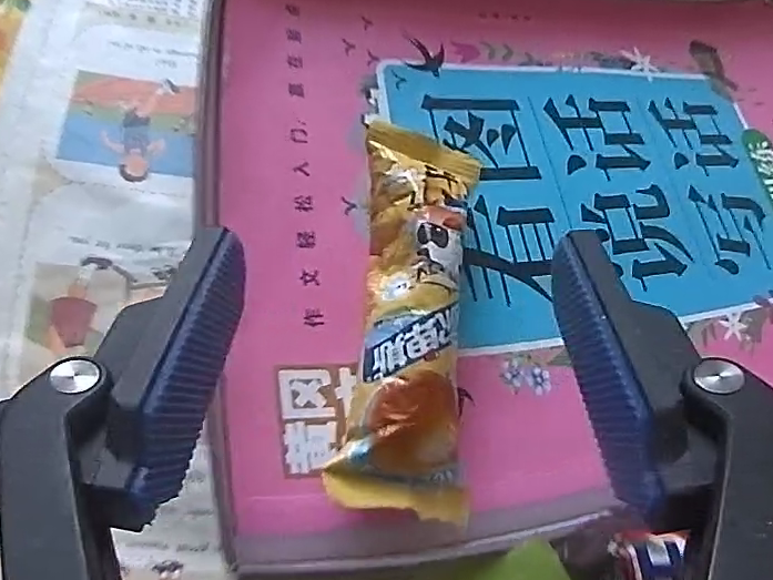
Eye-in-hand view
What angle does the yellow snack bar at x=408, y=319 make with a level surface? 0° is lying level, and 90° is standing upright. 1 degree
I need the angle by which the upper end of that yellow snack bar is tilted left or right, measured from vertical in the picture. 5 degrees right
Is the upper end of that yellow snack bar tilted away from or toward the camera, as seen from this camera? away
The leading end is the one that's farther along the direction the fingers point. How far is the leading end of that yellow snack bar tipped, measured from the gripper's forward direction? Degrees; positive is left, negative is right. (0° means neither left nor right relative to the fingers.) -5
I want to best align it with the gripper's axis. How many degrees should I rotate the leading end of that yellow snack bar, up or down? turn it 30 degrees down
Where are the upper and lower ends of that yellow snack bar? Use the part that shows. x=424, y=118 and x=391, y=517
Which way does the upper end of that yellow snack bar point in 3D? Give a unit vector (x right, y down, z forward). x=0.09, y=-0.89, z=0.44
